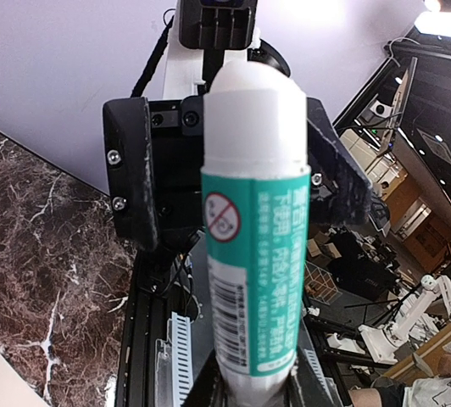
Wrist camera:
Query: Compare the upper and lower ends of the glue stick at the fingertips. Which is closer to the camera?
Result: The upper end.
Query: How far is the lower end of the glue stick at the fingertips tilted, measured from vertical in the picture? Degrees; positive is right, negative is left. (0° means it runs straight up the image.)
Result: 0
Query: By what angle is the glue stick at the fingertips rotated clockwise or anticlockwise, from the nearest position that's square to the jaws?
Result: Clockwise by 1 degree.
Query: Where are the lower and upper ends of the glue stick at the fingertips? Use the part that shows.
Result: (253, 405) and (255, 61)
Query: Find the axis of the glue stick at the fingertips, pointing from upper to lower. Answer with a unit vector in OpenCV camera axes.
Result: [0.02, 0.96, 0.26]
